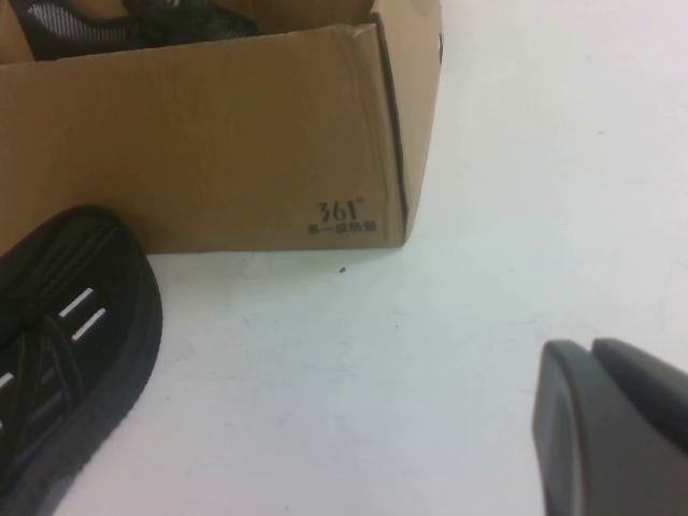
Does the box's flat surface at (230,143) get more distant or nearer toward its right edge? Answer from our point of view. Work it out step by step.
Normal (right, down, forward): x=-0.16, y=0.70, z=-0.70
Result: nearer

